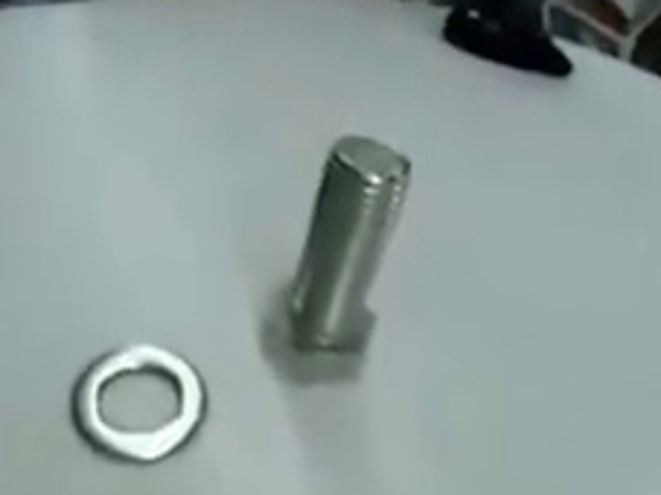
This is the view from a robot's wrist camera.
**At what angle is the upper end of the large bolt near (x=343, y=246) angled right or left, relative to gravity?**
Left by 1 deg

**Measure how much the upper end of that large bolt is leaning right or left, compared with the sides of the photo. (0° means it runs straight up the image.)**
Right by 16 deg

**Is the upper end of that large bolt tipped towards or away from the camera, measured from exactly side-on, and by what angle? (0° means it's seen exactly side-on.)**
Towards by 38 deg

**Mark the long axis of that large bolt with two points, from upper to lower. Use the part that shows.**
(x=372, y=139) and (x=312, y=354)

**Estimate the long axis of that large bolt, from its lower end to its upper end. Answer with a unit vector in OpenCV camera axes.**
x=0.21, y=-0.77, z=-0.60

